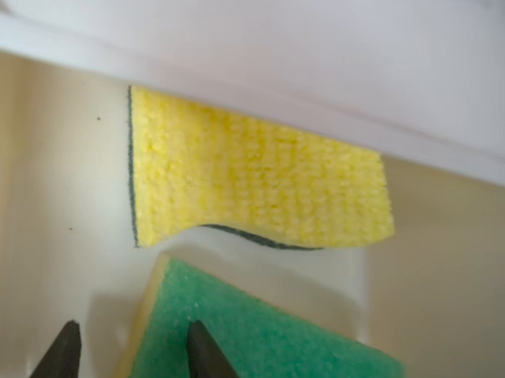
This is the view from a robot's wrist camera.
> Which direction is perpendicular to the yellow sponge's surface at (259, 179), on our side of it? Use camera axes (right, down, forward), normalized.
[0.56, -0.13, -0.82]
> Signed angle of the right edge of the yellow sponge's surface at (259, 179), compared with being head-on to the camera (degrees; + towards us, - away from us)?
-36
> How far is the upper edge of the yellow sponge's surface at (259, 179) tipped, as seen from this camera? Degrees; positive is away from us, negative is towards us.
11
